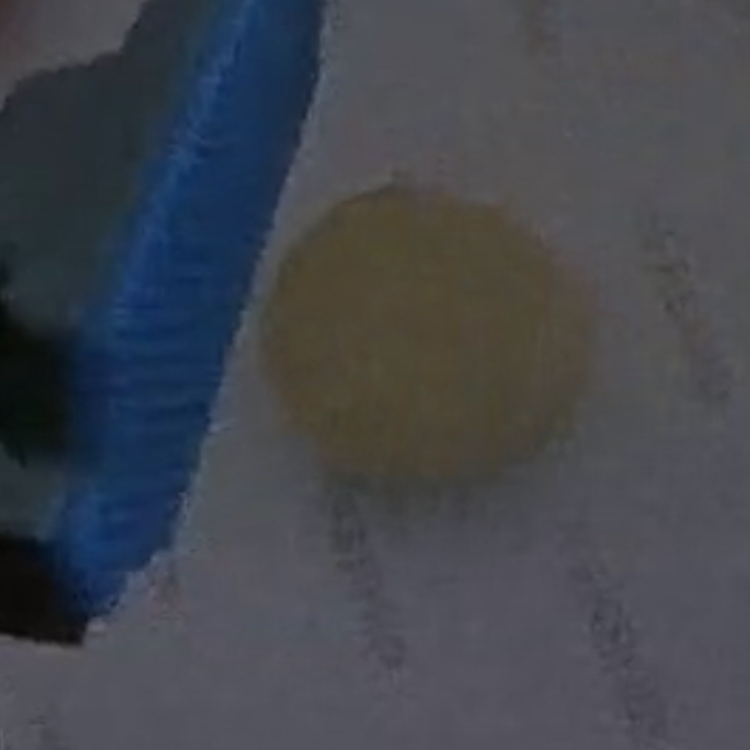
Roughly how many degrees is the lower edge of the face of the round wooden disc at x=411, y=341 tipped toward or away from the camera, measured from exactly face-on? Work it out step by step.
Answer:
Normal (right, down, forward): (-0.36, -0.12, -0.93)
Result: 8° toward
